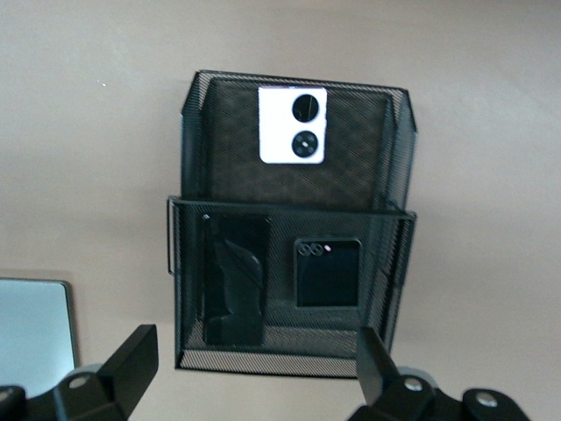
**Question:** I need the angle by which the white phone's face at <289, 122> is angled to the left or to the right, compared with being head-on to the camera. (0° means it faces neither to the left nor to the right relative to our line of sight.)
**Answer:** 2 degrees to the right.

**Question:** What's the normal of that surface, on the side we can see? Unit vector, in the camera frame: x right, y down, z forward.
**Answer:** x=0.00, y=0.26, z=-0.97

